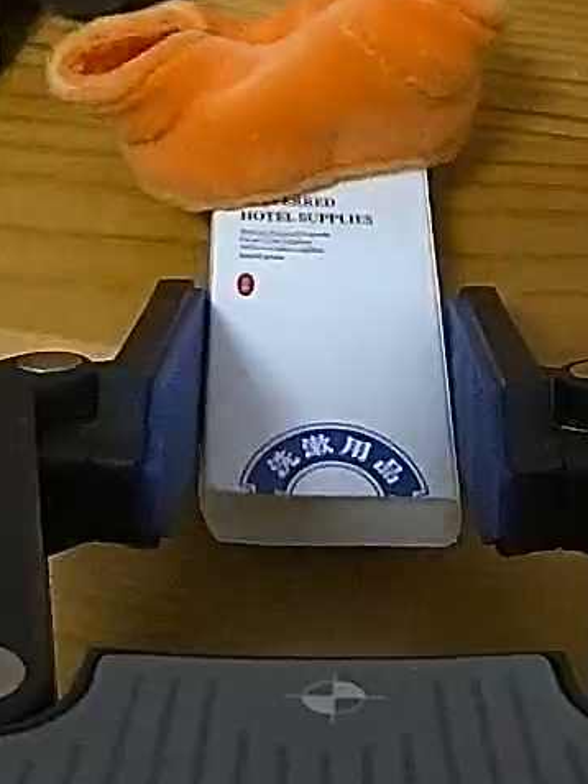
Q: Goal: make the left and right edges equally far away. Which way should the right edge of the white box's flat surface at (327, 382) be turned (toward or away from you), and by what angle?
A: Turn it away from me by 1°
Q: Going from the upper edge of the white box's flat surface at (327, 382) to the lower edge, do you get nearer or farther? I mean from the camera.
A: Nearer
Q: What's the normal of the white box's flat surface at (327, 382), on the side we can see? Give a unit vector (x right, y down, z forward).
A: (-0.03, -0.52, -0.85)
